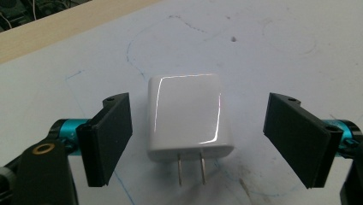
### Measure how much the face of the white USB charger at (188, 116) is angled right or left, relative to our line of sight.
3 degrees right.

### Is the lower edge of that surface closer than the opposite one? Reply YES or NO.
YES

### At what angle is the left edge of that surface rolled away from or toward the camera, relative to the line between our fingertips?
0 degrees.

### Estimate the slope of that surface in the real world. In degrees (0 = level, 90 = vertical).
0 degrees.

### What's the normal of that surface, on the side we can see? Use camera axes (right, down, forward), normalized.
x=0.01, y=-0.51, z=-0.86

